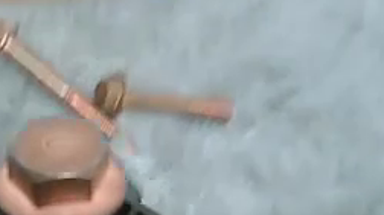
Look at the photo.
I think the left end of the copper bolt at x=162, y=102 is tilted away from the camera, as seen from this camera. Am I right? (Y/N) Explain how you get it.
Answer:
Ends: left x=94, y=93; right x=232, y=112
Axis, right to left (right, down, forward): [-0.81, -0.11, -0.58]
Result: N
